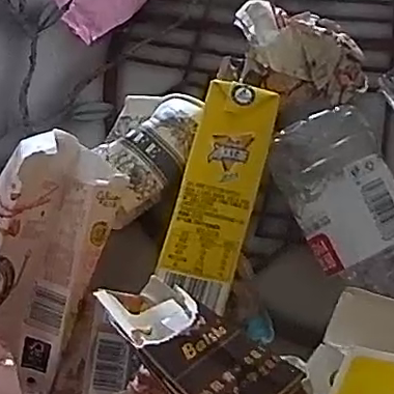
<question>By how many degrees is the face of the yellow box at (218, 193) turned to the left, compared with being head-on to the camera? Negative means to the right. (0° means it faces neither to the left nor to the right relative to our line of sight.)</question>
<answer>1</answer>
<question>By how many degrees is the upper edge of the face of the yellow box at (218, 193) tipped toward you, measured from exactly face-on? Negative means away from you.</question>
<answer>-10</answer>
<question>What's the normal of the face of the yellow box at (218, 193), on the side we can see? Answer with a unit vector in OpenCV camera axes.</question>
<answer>(-0.04, -0.16, -0.99)</answer>
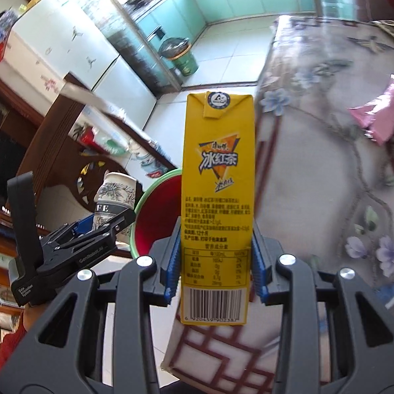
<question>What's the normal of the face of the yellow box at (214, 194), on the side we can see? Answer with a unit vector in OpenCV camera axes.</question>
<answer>(-0.11, 0.01, -0.99)</answer>
